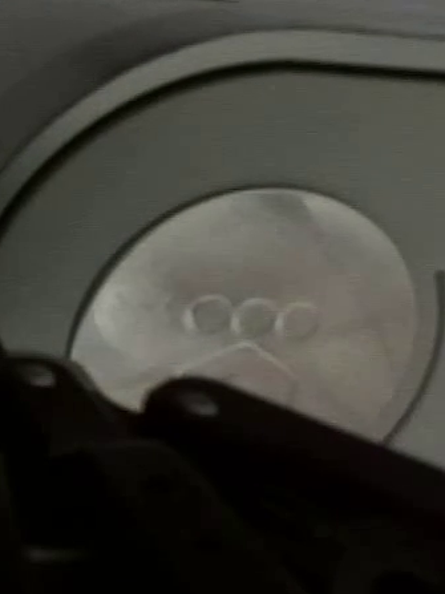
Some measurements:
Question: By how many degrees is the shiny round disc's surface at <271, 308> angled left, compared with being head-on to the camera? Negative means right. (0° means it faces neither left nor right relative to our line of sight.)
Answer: -25

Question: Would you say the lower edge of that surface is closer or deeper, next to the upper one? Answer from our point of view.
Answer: deeper

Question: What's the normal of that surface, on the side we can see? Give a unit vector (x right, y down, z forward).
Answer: x=0.37, y=0.32, z=-0.87

